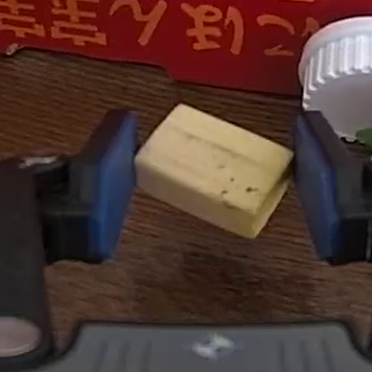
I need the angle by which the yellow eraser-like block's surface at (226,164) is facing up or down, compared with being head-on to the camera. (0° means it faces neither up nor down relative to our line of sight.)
33 degrees up.
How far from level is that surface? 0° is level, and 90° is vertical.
11 degrees.
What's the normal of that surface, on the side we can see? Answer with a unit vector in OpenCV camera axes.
(-0.02, -0.52, -0.85)
